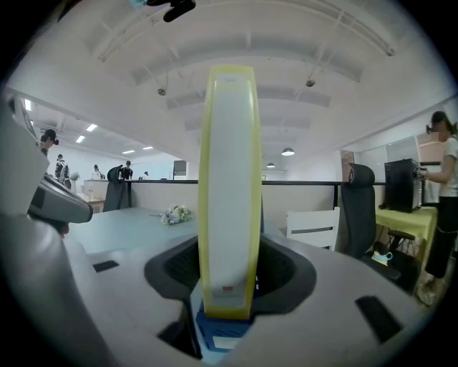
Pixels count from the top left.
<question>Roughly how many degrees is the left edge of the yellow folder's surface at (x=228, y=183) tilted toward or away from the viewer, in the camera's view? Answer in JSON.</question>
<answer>{"direction": "toward", "degrees": 1}</answer>
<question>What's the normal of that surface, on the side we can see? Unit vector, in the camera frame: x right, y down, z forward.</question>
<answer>(0.02, -0.05, -1.00)</answer>
